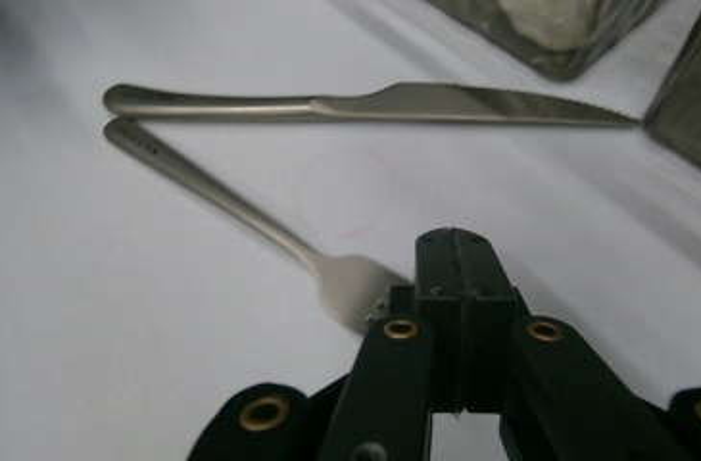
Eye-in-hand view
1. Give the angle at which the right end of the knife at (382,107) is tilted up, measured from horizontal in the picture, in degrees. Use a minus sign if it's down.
0
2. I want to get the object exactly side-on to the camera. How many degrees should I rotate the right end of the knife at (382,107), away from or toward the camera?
Turn it 17° away from the camera
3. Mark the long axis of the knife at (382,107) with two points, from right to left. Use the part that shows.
(640,109) and (105,106)
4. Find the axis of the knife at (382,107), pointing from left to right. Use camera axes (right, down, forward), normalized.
[0.96, 0.05, -0.28]
